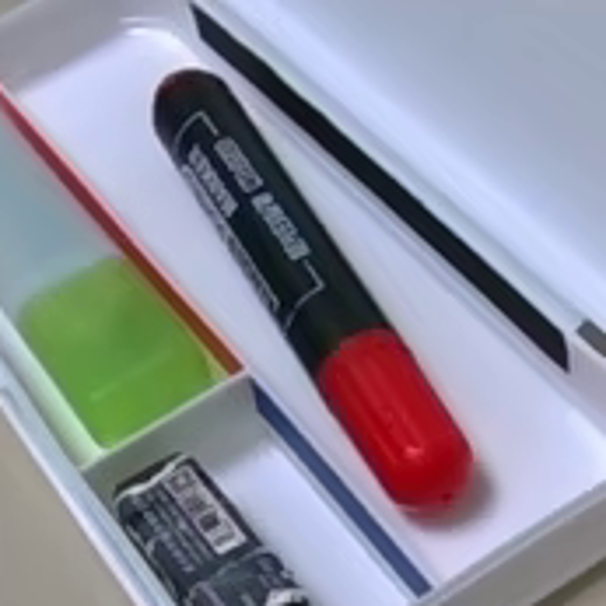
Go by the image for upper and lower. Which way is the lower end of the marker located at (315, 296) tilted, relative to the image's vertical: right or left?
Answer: Right.
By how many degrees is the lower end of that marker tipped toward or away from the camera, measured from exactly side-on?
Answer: 44° toward.
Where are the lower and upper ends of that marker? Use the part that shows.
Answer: (451, 504) and (172, 76)
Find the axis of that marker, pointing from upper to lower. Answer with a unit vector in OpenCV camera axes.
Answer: x=0.41, y=0.62, z=-0.67
